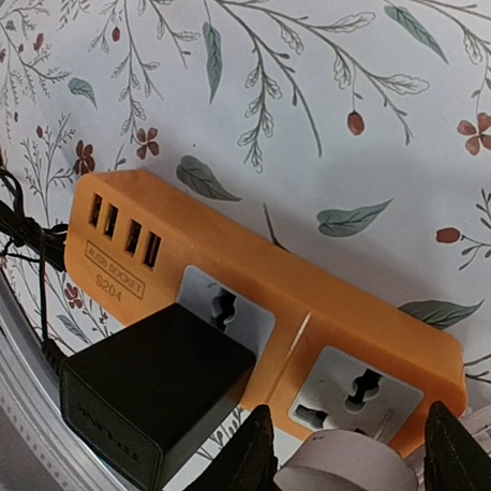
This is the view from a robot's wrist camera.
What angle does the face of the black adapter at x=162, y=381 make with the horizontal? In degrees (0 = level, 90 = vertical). 86°.
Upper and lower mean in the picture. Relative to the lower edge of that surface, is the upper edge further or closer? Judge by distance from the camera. Further.
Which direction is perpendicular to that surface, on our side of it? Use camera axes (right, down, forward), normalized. (0.35, -0.84, -0.43)
